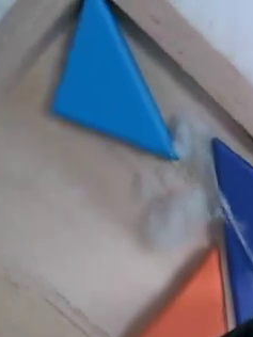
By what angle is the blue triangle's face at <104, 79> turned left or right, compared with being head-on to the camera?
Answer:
Left by 22°.
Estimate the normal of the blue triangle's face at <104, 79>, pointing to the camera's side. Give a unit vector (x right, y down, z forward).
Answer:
[-0.34, 0.14, -0.93]
